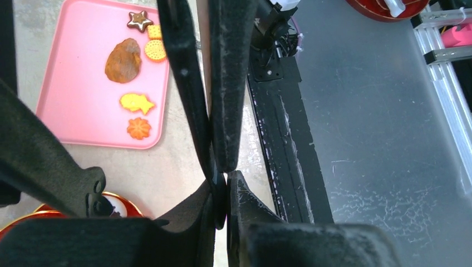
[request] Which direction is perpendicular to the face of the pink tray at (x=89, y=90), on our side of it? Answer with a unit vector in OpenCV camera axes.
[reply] (0.18, -0.21, -0.96)
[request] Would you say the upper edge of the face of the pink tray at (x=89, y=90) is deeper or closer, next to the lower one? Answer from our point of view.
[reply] Deeper
